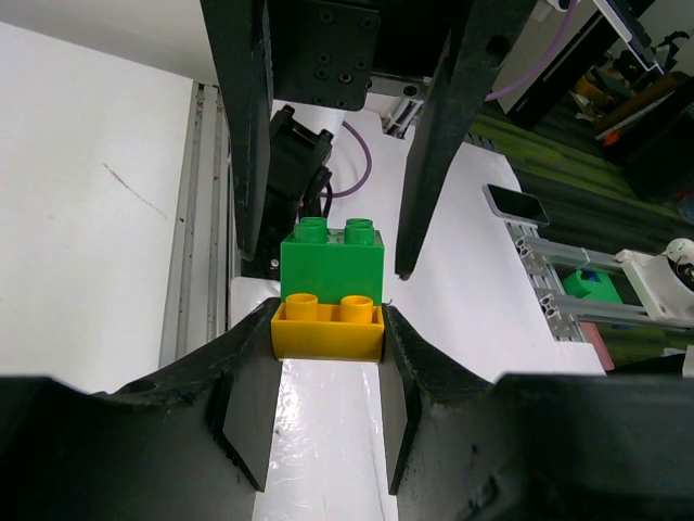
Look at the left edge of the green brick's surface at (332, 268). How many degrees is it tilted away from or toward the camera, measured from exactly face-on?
2° away
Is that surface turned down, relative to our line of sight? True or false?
true
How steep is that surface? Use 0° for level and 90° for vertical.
53°
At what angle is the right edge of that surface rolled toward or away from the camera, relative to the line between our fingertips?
0°
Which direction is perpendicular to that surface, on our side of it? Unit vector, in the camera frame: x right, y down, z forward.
[-0.01, 0.19, -0.98]
